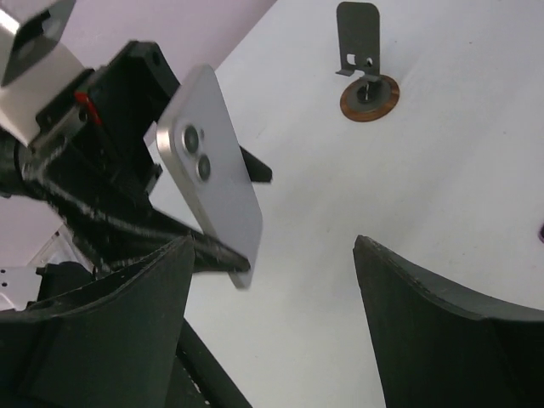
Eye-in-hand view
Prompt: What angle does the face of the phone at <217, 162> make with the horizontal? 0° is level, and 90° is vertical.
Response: 80 deg

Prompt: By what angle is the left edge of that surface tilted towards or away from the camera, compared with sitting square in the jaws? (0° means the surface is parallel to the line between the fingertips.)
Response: 75 deg towards the camera

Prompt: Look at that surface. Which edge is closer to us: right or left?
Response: the left edge

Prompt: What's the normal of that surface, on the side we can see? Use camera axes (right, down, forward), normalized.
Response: (0.96, -0.04, -0.28)

